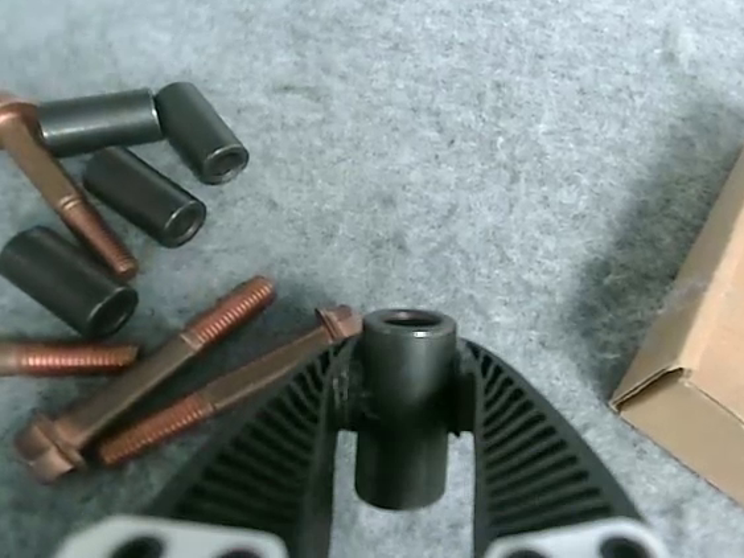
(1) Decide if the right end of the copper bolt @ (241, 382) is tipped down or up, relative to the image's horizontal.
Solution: Up.
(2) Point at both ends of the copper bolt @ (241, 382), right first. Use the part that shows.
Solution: (359, 315) and (102, 462)
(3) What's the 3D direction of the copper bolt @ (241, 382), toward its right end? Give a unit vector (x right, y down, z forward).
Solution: (0.85, -0.47, 0.26)
